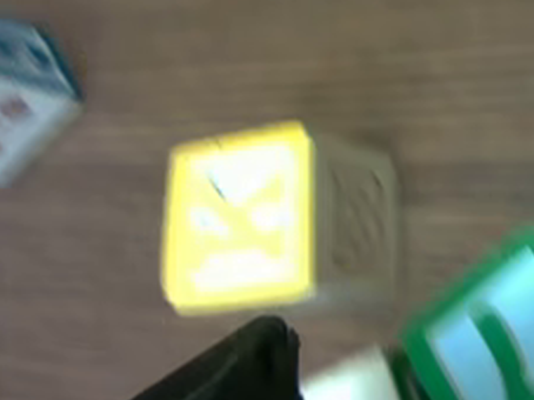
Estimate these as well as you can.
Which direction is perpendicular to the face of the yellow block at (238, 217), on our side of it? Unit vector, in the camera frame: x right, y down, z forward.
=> [-0.61, -0.15, -0.78]
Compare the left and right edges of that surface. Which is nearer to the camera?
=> Right
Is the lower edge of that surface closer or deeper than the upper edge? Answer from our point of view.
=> Closer
